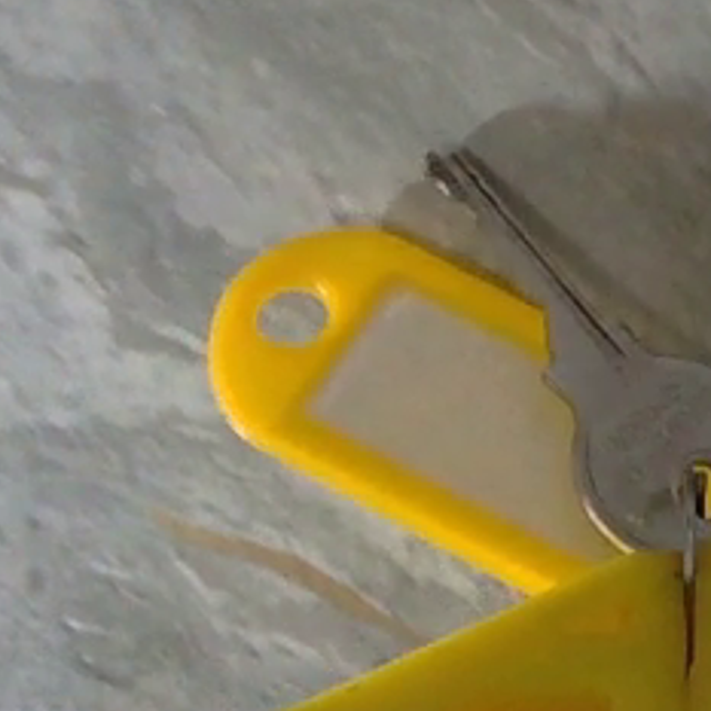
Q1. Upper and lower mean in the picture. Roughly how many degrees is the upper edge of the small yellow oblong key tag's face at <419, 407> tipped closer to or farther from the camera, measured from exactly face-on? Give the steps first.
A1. Normal (right, down, forward): [-0.26, 0.02, -0.97]
Result: Closer by 4°.

